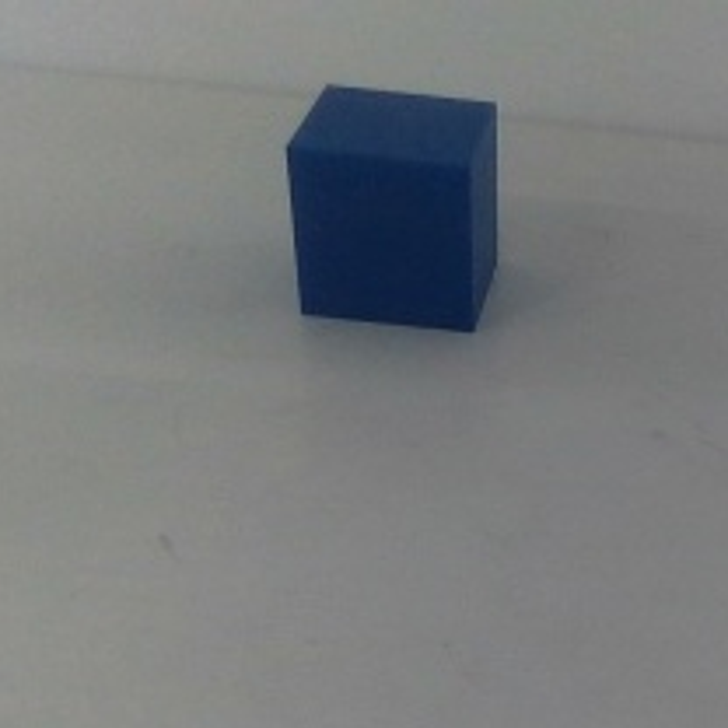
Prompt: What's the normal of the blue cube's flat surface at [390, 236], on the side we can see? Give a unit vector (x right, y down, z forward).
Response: [-0.16, 0.57, -0.81]

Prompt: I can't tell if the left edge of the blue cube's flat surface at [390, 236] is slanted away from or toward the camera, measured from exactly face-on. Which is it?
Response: Away from the camera.

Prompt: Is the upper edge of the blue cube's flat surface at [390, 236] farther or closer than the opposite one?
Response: Closer.

